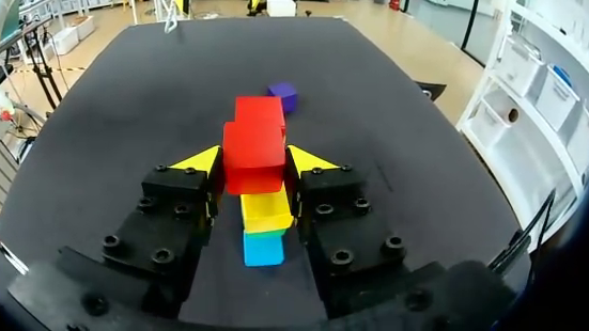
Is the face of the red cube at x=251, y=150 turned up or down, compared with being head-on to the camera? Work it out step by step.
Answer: Normal (right, down, forward): (0.05, -0.61, -0.79)
Result: up
